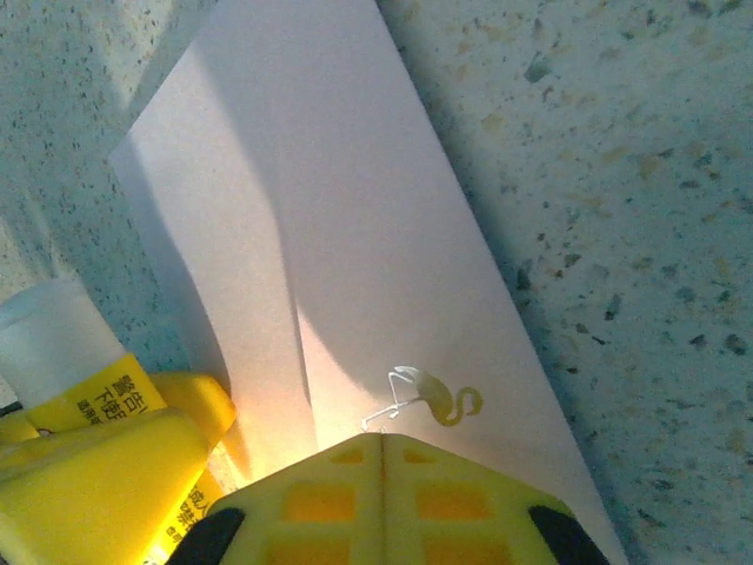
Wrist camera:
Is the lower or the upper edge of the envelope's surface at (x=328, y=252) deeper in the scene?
the lower edge
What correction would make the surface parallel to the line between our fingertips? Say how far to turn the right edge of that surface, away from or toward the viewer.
turn it away from the viewer by 33 deg
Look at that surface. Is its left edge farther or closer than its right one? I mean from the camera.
farther
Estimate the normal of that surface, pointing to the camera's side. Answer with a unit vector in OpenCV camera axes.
[-0.55, 0.17, -0.82]
